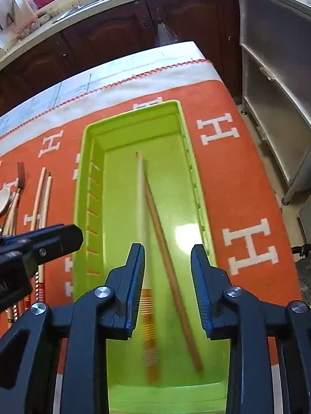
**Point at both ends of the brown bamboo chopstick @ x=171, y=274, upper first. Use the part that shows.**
x=144, y=175 and x=200, y=371

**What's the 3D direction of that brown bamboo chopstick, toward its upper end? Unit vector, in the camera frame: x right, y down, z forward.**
(-0.23, -0.85, 0.47)

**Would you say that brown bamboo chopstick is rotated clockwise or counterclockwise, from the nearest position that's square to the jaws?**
counterclockwise

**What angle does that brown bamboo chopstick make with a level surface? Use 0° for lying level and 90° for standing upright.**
1°

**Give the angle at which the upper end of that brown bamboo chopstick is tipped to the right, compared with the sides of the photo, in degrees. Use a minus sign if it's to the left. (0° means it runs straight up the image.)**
-16

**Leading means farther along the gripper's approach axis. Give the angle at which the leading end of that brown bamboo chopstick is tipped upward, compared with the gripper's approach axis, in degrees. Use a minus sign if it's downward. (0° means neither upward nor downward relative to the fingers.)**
45

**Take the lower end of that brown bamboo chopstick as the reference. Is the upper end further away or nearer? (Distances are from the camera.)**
further away

